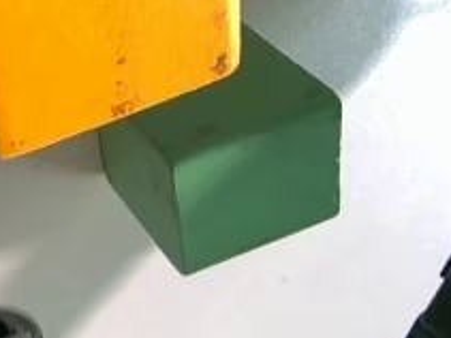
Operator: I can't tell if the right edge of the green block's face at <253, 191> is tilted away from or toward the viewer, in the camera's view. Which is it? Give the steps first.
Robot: Normal (right, down, forward): [0.51, 0.57, -0.64]
Result: away
